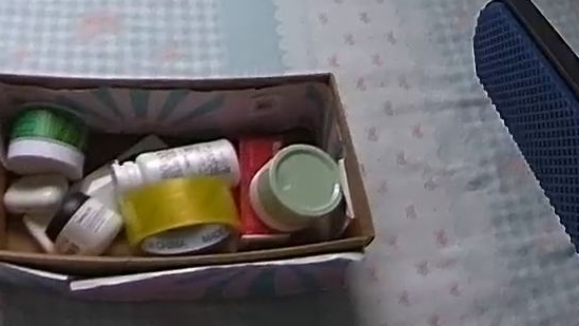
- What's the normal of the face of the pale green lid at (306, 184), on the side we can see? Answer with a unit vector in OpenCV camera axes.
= x=0.21, y=-0.43, z=-0.88
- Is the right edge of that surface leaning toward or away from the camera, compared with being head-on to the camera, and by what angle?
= away by 15°
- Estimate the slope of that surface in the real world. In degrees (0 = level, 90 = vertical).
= 5°
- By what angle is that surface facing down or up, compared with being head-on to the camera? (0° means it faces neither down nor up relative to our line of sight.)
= up by 25°
